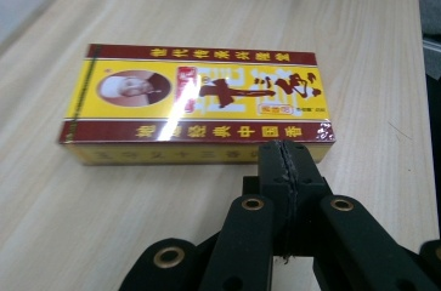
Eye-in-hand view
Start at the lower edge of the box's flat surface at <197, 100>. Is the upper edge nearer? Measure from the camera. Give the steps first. Normal (right, down, forward): (-0.01, -0.45, -0.89)
Result: Nope
